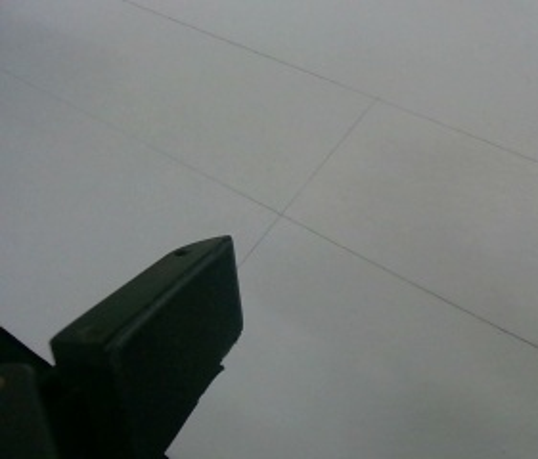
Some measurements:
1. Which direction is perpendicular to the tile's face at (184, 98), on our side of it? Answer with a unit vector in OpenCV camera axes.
[-0.30, -0.48, -0.83]
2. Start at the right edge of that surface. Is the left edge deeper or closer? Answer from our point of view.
Deeper
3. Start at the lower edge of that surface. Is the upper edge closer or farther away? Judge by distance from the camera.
Farther away
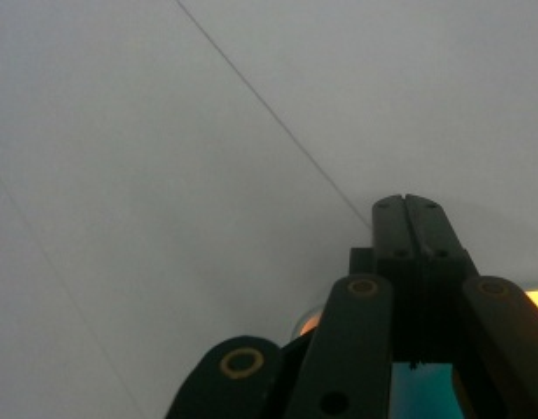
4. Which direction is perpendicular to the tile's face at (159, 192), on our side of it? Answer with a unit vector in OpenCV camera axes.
[-0.40, -0.13, -0.91]
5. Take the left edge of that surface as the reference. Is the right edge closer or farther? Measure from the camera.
Closer
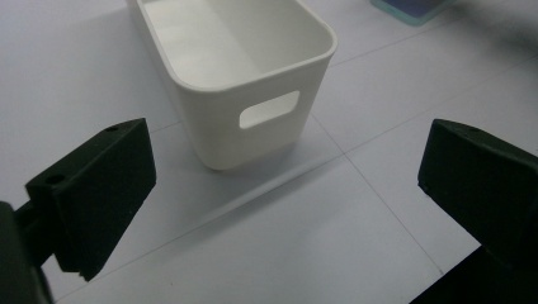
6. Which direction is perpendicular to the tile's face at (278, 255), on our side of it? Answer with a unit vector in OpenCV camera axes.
[0.07, -0.54, -0.84]
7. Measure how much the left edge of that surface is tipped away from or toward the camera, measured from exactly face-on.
6° toward the camera
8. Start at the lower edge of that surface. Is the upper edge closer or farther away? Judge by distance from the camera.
Farther away
